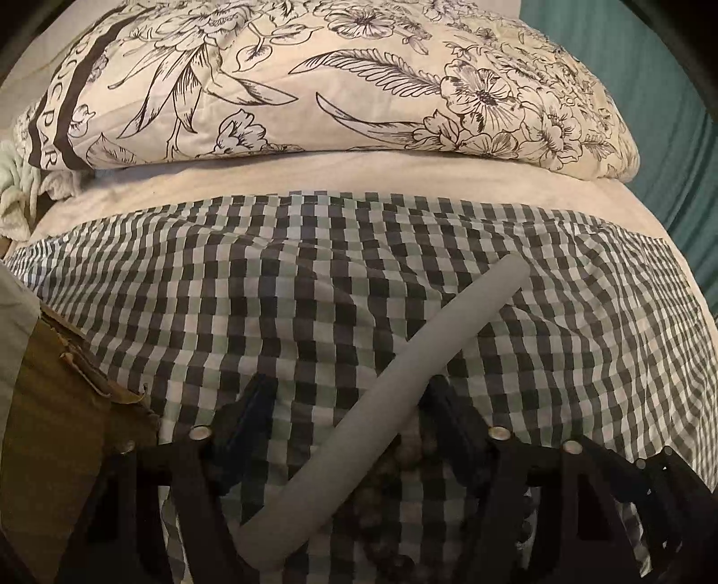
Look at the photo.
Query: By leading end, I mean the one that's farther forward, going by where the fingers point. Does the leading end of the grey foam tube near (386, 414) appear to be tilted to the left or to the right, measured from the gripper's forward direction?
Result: to the right
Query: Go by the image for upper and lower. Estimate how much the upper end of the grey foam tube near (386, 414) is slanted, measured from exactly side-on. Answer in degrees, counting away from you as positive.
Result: 25
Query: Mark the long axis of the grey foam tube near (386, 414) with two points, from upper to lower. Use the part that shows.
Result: (506, 246) and (238, 554)
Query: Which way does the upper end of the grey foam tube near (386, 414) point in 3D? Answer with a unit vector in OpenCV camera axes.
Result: x=0.65, y=-0.59, z=0.48
